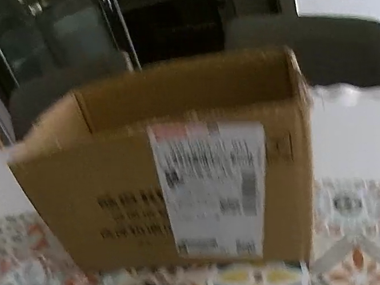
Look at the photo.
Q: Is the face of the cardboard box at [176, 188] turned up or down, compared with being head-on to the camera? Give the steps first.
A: Normal (right, down, forward): x=-0.10, y=0.51, z=-0.86
Result: Down
